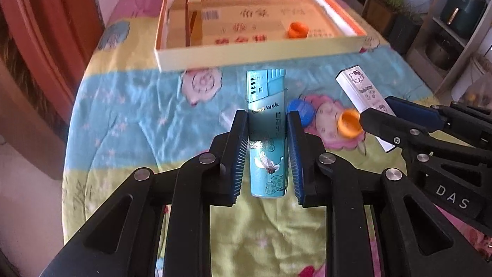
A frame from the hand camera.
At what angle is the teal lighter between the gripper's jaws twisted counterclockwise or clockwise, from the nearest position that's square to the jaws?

0 degrees

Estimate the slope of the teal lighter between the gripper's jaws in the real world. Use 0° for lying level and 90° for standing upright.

34 degrees

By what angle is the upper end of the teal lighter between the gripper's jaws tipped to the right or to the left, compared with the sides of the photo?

0 degrees

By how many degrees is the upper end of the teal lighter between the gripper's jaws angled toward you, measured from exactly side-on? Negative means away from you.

6

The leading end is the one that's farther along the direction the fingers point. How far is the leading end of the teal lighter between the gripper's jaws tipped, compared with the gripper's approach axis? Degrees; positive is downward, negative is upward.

-60

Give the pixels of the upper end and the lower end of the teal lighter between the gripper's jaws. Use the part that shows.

(x=267, y=69) and (x=267, y=198)

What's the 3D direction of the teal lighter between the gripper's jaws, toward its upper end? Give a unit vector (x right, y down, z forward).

(0.01, -0.99, -0.11)

